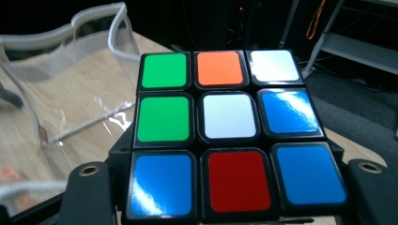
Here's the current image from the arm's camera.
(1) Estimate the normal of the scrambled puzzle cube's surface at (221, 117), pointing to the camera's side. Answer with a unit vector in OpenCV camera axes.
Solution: [-0.01, -0.53, -0.85]
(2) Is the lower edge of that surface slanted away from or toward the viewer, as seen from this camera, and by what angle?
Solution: toward the viewer by 31°
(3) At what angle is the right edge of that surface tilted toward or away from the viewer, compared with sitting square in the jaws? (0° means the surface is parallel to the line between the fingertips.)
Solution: toward the viewer by 1°
